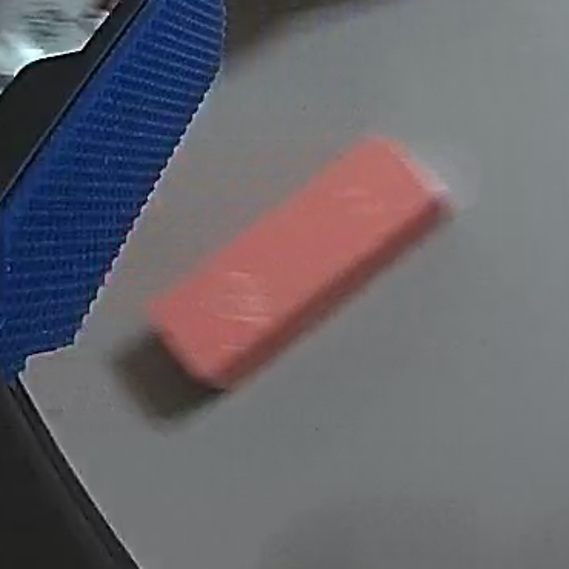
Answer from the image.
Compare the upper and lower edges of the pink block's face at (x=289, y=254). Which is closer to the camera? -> Lower
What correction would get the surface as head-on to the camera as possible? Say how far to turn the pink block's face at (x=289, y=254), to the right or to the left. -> Turn it 9 degrees right
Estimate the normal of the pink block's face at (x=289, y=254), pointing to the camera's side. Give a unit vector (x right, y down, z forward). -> [-0.17, -0.14, -0.98]
